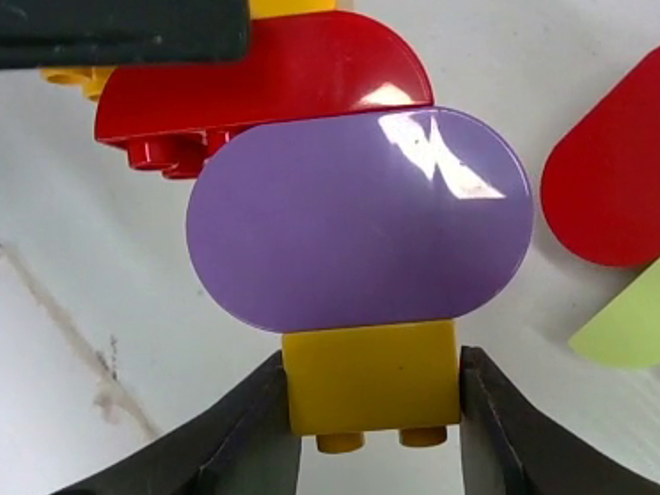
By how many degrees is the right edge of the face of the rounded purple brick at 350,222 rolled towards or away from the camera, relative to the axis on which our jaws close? 3° towards
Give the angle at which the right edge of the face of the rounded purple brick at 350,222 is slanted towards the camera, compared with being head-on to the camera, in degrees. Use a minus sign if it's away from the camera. 8
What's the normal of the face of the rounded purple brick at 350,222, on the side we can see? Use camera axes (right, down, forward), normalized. x=-0.16, y=0.02, z=-0.99
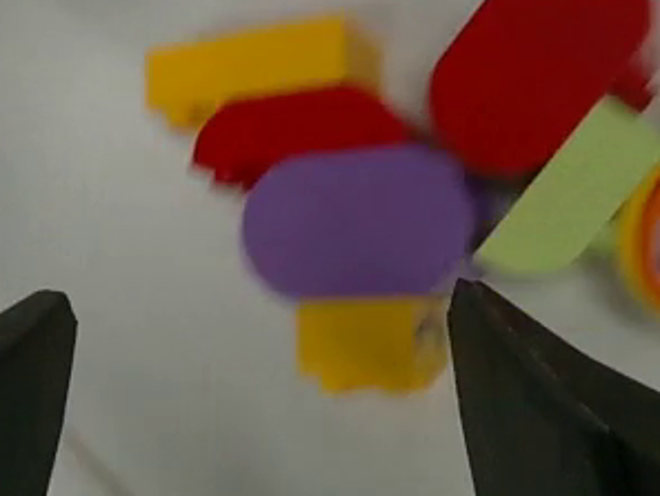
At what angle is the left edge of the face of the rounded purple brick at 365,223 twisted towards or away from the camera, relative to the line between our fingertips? 25° away
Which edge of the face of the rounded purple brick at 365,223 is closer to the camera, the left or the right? Right
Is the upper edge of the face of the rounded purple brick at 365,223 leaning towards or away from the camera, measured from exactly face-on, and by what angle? 6° away
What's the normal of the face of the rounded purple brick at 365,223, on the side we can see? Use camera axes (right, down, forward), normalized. x=-0.40, y=-0.07, z=-0.92
